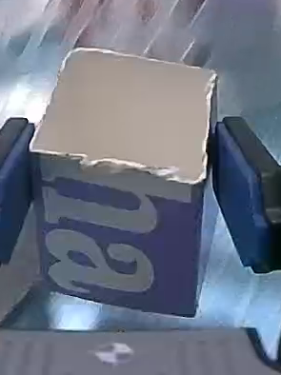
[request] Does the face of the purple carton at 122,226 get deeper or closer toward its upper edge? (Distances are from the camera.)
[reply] closer
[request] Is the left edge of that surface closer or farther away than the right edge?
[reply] farther away
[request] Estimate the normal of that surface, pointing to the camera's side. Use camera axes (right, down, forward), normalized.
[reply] (-0.23, 0.61, -0.76)
